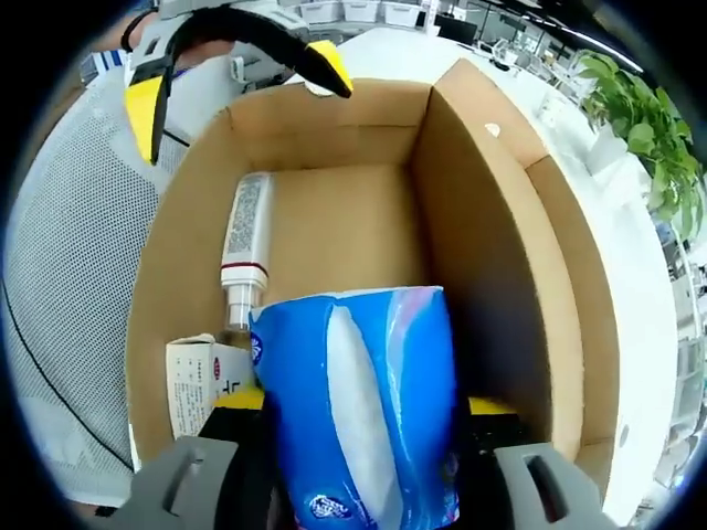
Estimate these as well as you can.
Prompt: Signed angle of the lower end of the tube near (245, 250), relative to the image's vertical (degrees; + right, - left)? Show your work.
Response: Ends: lower (242, 331); upper (258, 171)
Result: -6

